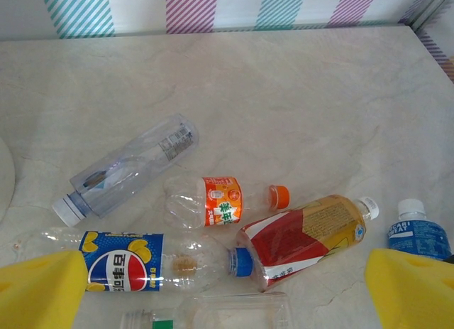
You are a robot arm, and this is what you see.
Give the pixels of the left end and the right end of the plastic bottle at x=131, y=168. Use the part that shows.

x=61, y=219 and x=192, y=123

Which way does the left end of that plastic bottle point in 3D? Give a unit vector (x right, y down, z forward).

x=-0.73, y=0.60, z=-0.32

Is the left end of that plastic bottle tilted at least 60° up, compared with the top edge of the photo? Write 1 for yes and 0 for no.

0

